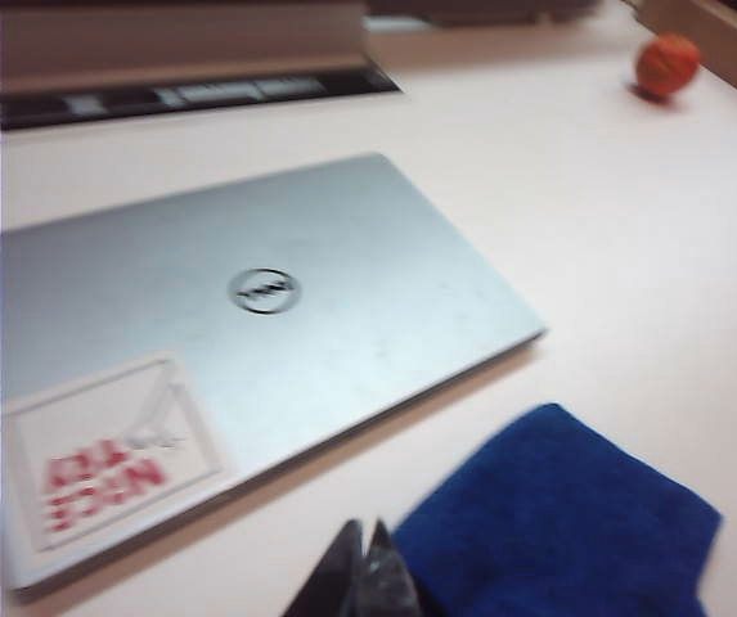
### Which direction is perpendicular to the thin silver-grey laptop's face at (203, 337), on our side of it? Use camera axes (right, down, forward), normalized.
(0.15, -0.66, -0.73)

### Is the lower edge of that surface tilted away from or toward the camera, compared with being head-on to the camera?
toward

